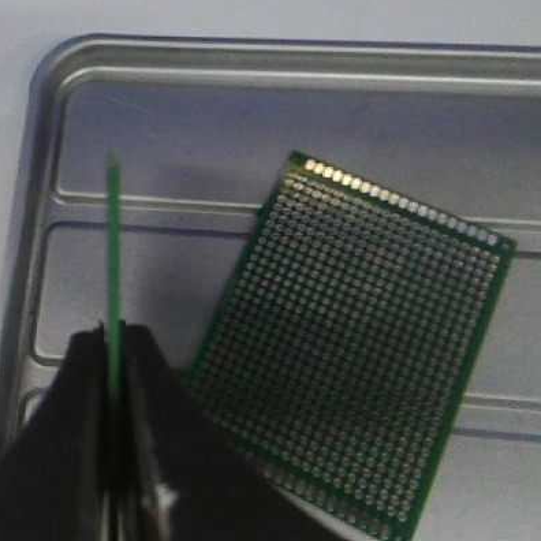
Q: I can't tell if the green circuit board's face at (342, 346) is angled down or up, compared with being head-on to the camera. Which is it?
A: up
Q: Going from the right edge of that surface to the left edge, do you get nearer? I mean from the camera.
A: yes
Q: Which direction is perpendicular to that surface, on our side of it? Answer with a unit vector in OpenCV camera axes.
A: x=0.15, y=-0.24, z=-0.96
